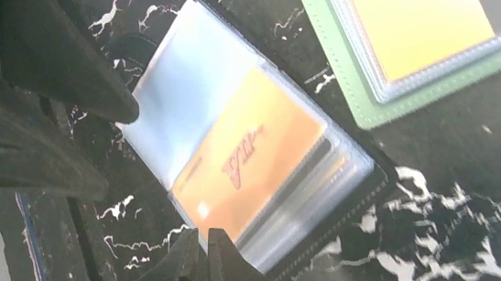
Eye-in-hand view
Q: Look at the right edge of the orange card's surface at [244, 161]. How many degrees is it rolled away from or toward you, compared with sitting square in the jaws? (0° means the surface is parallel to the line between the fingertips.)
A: toward by 43°
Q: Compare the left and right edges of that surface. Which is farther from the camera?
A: left
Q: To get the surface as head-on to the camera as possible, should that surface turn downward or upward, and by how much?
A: turn it down by 6°
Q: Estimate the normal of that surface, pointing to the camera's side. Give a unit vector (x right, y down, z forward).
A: (-0.59, -0.12, -0.80)
